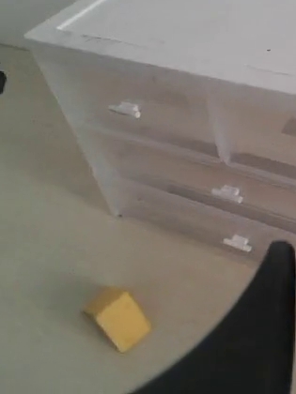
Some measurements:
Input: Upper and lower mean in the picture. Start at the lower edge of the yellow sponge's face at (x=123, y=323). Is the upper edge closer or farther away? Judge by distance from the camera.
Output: closer
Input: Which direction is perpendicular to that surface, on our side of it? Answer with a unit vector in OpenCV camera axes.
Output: (0.46, 0.23, -0.86)
